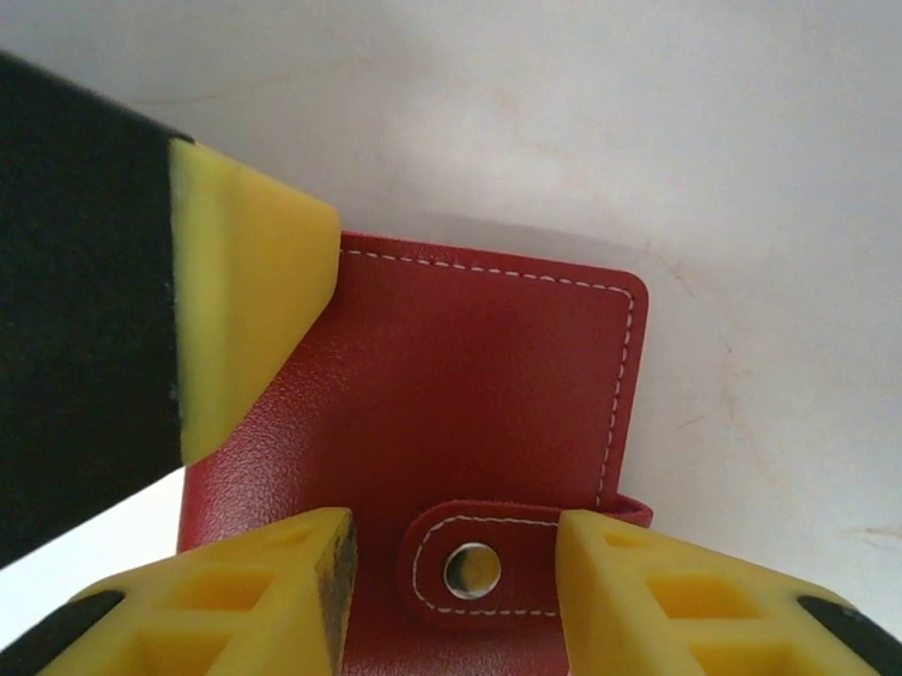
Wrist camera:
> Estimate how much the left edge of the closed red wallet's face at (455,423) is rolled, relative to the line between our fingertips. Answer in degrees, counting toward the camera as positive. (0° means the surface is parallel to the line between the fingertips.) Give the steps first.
Normal (right, down, forward): x=0.04, y=0.04, z=-1.00
Line between the fingertips: x=1.00, y=0.01, z=0.00
Result: 3
